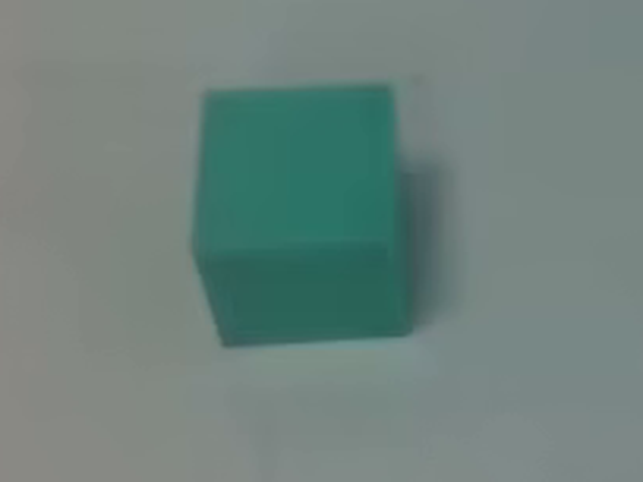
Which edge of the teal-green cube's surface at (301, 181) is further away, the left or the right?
The left edge
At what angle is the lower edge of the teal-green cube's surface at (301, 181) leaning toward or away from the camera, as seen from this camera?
35 degrees toward the camera
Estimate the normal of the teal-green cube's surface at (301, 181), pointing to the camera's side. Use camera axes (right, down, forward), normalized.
x=-0.11, y=-0.54, z=-0.83
